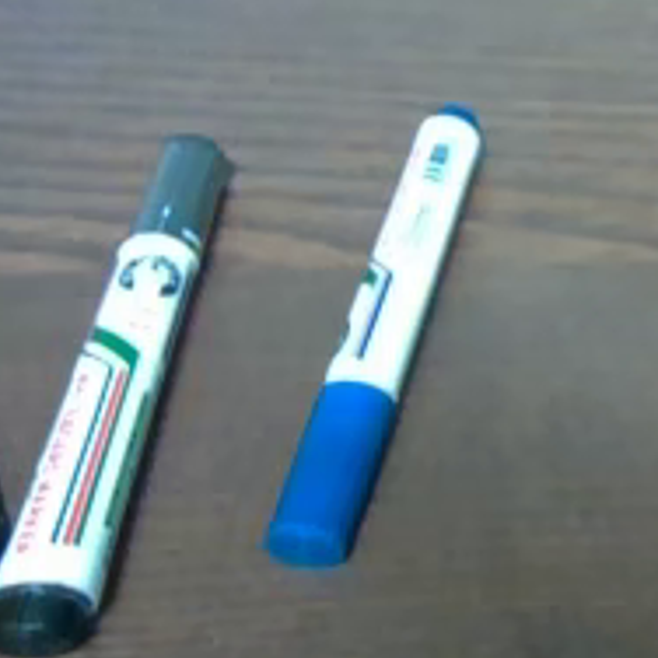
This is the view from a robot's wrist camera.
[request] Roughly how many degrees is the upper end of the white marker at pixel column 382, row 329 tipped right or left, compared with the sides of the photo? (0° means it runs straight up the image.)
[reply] right by 19°
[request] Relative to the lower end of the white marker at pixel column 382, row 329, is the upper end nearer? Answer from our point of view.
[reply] no
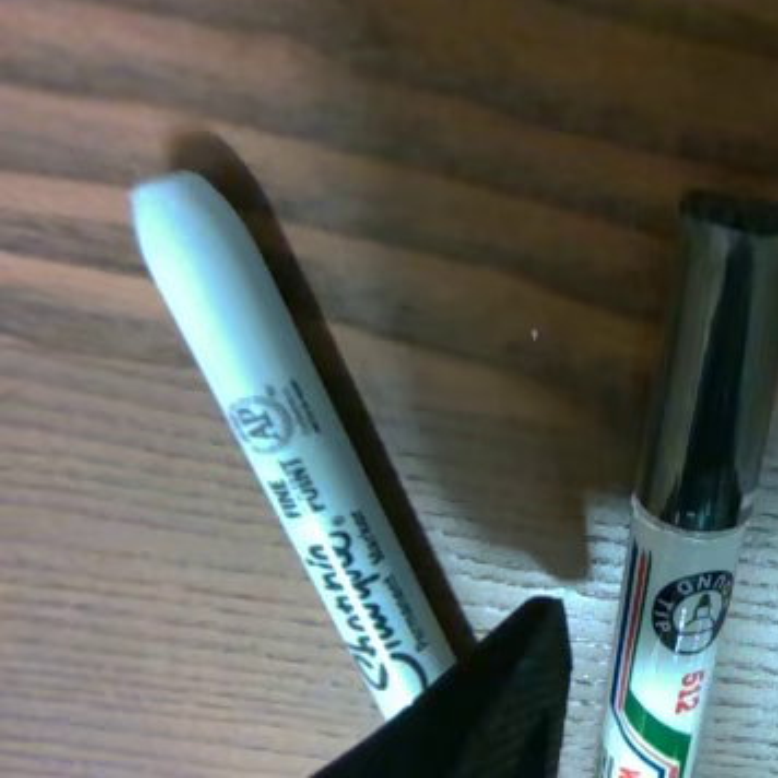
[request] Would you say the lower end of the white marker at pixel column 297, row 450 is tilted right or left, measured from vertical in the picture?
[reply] right
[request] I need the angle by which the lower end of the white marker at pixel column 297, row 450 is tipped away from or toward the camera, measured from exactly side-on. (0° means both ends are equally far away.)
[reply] away by 15°
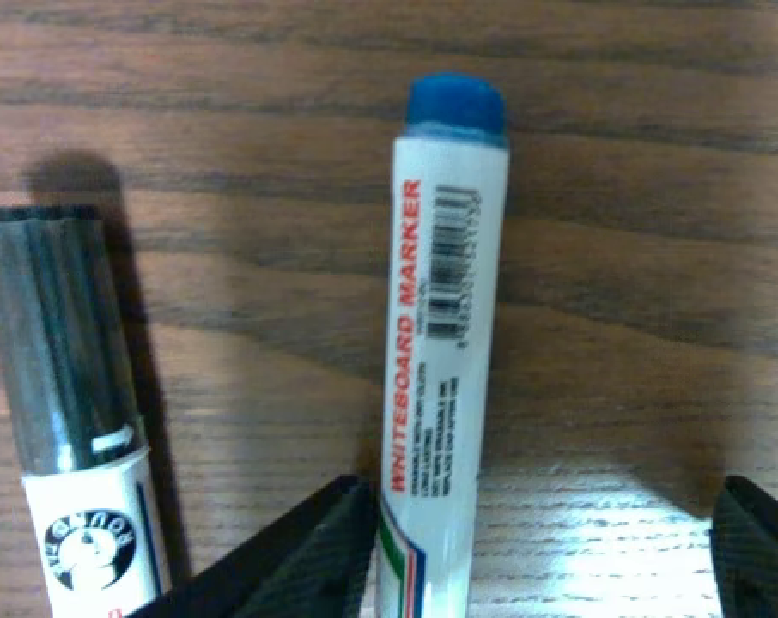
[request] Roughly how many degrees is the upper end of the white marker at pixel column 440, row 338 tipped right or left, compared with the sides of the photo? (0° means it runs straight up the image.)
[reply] right by 5°
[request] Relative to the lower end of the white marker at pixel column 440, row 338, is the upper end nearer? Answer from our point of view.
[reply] yes
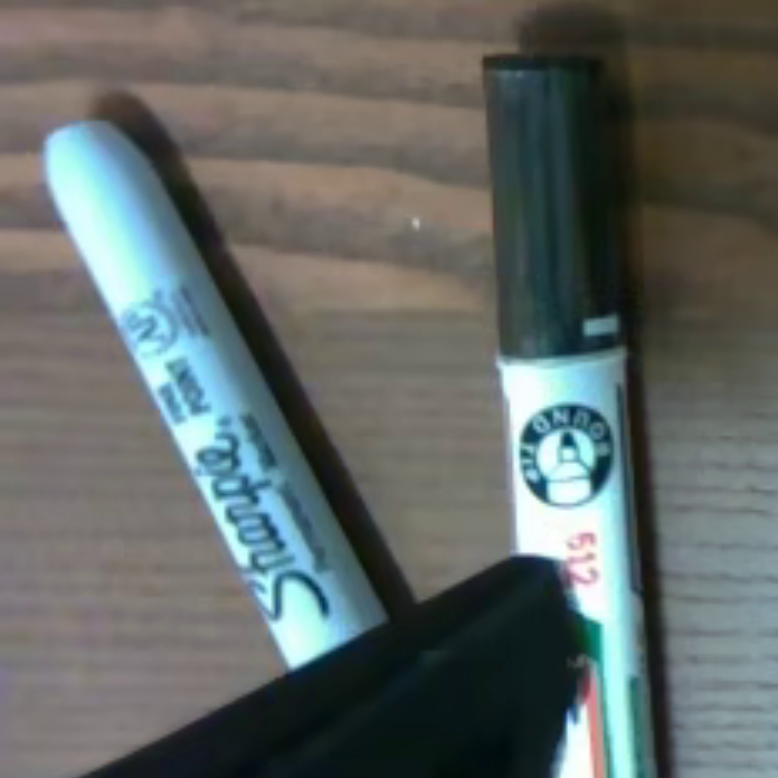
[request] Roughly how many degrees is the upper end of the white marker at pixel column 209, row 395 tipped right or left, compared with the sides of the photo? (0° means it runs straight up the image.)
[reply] left by 27°
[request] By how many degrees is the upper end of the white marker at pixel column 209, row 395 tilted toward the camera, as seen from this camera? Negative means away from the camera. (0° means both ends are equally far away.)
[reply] -7
